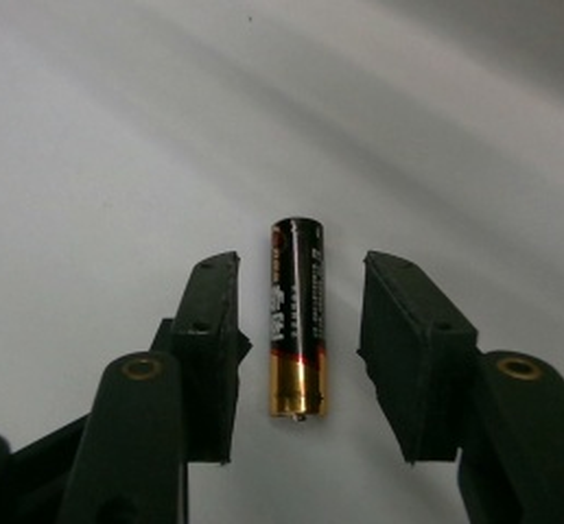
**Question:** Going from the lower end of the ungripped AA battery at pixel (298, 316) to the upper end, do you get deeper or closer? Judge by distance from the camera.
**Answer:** Deeper.

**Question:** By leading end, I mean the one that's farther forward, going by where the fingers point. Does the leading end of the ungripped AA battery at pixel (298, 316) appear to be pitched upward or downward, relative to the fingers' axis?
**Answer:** Up.

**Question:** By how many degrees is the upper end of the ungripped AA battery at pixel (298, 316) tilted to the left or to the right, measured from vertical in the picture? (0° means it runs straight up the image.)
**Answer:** 1° left.

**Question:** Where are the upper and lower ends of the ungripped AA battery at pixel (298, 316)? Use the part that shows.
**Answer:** (296, 217) and (299, 420)

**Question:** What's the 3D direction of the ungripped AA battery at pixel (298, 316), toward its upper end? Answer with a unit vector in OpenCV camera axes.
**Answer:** (0.00, -0.94, 0.34)

